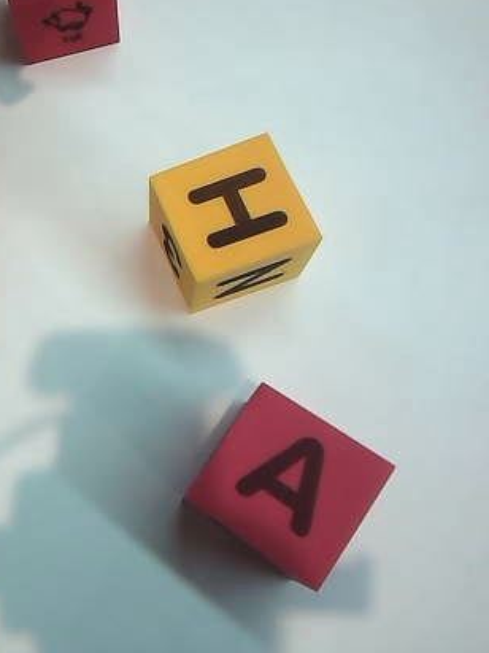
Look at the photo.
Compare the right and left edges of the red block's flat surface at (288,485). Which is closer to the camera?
left

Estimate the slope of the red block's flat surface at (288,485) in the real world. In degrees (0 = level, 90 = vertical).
1 degree

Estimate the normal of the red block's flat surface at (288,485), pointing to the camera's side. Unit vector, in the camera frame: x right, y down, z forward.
x=0.12, y=-0.23, z=-0.96

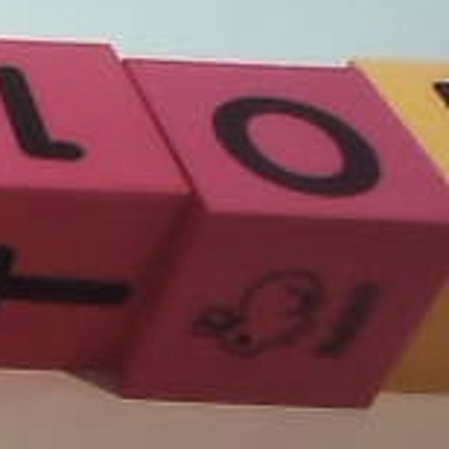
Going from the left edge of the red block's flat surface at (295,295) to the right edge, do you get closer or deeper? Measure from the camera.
deeper

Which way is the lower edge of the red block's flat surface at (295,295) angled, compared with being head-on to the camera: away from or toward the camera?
away

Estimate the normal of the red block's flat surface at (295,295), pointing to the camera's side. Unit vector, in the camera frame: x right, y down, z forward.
x=0.32, y=0.63, z=-0.71

